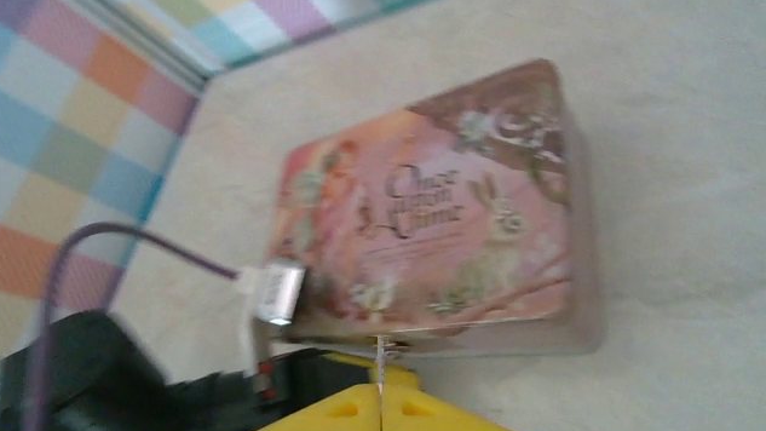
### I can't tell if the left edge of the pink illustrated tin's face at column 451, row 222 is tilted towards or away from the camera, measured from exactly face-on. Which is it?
Away.

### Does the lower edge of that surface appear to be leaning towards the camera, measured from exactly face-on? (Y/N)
Y

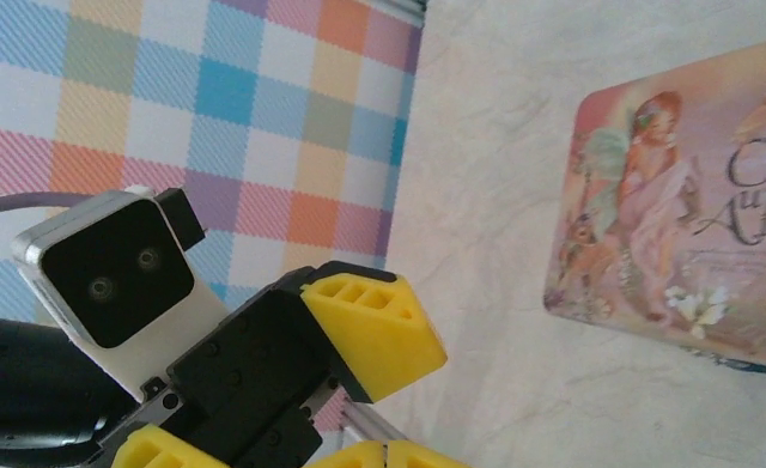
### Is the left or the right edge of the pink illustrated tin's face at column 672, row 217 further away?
Left.

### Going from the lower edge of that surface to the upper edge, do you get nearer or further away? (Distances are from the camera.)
Further away.

